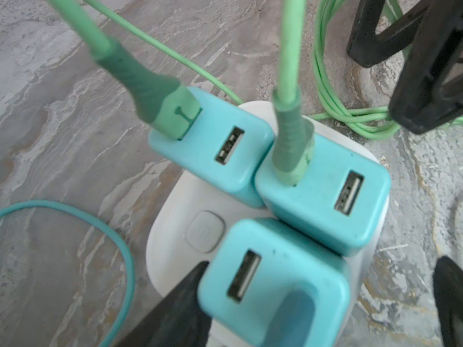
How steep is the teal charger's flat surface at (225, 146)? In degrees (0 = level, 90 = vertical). 3 deg
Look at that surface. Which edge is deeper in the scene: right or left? left
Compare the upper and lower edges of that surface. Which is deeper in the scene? upper
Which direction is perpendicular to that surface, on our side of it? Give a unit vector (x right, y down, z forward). x=-0.28, y=-0.23, z=-0.93
